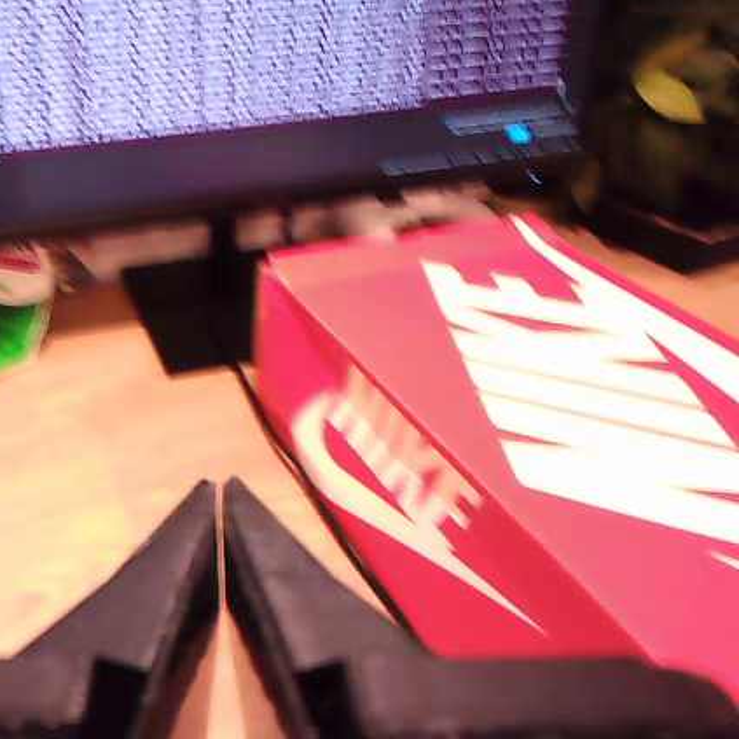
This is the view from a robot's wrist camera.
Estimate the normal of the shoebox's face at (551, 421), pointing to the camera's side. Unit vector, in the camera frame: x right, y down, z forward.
x=0.11, y=-0.82, z=-0.56
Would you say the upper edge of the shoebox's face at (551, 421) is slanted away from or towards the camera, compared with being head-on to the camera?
Away from the camera
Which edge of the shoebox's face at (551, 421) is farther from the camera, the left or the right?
The right edge
